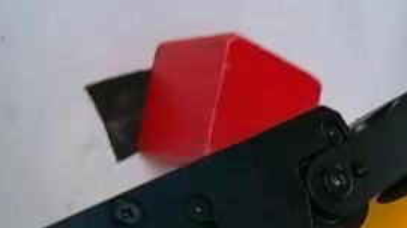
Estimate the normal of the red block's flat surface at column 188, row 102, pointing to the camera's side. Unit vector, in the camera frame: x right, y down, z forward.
x=-0.82, y=-0.30, z=-0.49

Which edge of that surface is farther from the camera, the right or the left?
Left.

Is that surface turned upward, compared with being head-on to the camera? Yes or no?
Yes.

